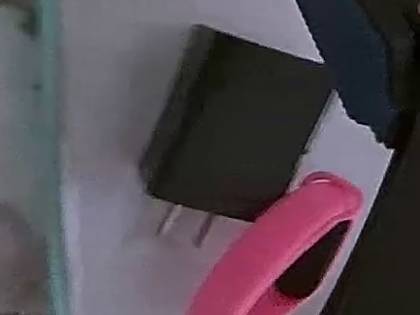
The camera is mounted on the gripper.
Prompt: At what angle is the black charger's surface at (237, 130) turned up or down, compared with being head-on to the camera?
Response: 18 degrees down.

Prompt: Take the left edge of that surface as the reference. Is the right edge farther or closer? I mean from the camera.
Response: Farther.

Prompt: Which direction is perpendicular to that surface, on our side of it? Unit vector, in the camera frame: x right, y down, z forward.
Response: (0.20, 0.35, -0.91)

